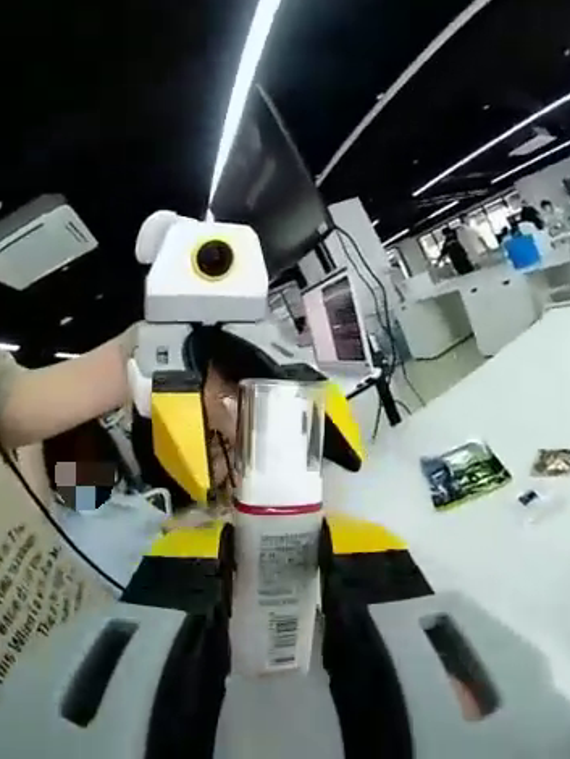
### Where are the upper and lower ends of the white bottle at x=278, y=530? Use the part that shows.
x=288, y=380 and x=267, y=676

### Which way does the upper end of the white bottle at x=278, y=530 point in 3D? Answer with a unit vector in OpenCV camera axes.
x=0.06, y=-0.99, z=0.09

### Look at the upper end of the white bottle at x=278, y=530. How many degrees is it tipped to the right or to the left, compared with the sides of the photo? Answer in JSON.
{"direction": "right", "degrees": 4}

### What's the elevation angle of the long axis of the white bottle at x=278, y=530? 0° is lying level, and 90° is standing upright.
59°

